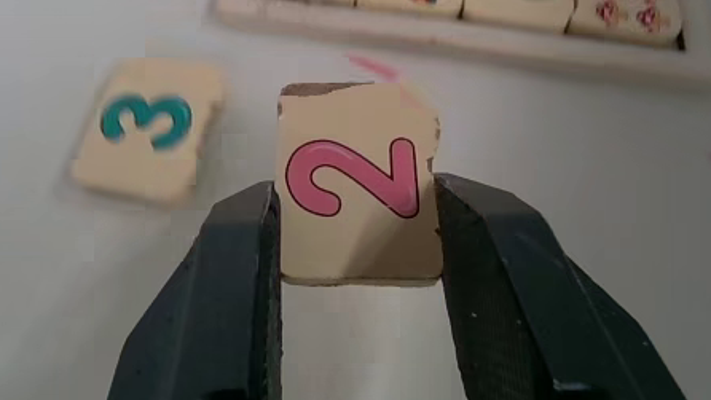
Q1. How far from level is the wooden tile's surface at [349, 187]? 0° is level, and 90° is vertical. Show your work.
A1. Normal (right, down, forward): x=0.08, y=-0.29, z=-0.95
Up: x=0.08, y=-0.46, z=-0.88
Result: 11°.

